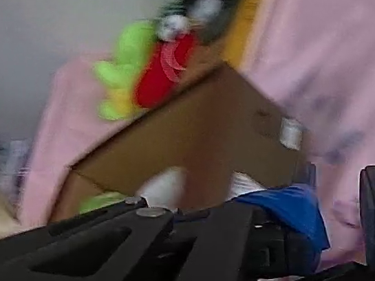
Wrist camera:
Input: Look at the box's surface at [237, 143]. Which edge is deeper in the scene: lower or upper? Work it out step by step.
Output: Normal (right, down, forward): (0.61, -0.33, -0.72)
Result: the upper edge
